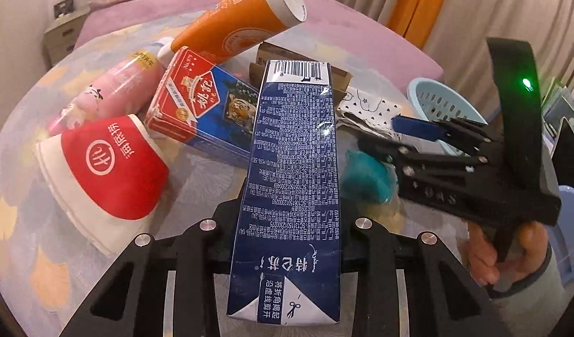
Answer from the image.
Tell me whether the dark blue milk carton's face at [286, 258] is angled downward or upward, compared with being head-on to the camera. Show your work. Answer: Normal (right, down, forward): (0.01, -0.58, -0.82)
Result: up
